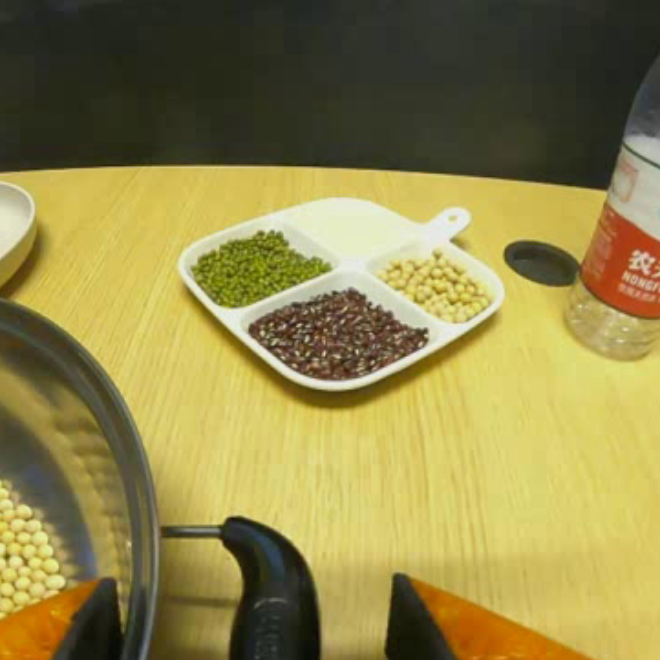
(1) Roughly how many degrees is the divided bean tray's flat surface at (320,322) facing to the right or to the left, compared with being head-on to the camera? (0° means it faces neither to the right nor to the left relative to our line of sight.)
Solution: Right by 2 degrees.
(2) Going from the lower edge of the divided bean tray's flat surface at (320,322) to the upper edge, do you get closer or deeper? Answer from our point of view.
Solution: Deeper.
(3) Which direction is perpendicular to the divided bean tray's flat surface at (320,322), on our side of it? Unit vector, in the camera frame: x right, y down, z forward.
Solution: x=0.03, y=-0.74, z=-0.67
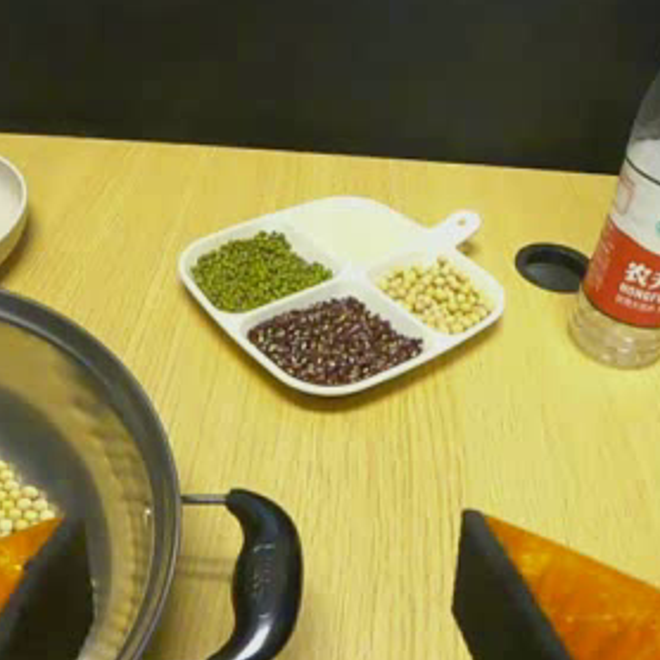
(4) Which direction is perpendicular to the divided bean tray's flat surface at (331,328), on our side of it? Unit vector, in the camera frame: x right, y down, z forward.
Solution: x=0.05, y=-0.72, z=-0.70
